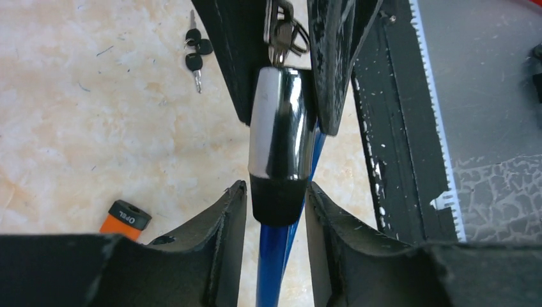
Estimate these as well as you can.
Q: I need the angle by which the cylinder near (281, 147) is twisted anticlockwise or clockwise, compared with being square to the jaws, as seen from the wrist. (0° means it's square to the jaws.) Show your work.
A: Ends: upper (287, 67); lower (275, 226)
Axis, lower to upper (right, down, forward): [0.07, -0.97, -0.24]
Fingers: [0.01, -0.76, 0.65]
Result: Clockwise by 5 degrees.
